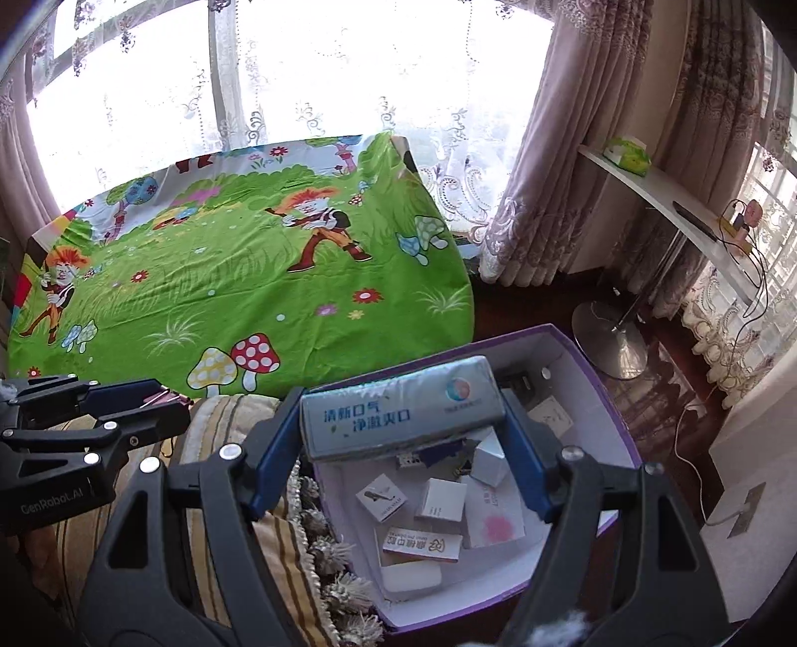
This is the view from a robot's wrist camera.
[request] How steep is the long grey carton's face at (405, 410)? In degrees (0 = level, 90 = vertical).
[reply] 18°.
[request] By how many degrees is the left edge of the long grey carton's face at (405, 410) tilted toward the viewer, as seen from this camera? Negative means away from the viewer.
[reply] 1
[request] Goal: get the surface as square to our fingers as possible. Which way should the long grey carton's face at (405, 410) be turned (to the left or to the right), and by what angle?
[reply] Turn it left by 1°.
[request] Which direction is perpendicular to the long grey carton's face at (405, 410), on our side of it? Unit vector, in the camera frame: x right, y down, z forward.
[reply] (0.00, -0.37, -0.93)
